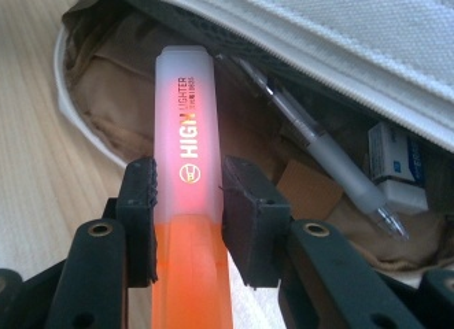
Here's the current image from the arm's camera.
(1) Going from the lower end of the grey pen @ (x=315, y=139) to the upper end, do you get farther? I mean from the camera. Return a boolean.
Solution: true
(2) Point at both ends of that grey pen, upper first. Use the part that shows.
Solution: (x=240, y=54) and (x=405, y=240)
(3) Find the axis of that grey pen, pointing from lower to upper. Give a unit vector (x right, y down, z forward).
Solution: [-0.56, -0.79, 0.24]
